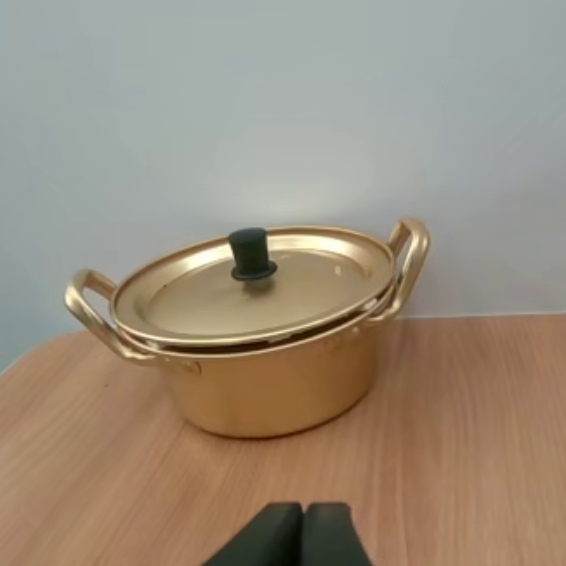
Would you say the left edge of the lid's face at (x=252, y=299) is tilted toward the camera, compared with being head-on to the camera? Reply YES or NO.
NO

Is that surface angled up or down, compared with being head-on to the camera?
Up.

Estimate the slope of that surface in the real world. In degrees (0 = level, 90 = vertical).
1°.

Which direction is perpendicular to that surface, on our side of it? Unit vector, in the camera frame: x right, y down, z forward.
x=-0.15, y=-0.91, z=-0.39

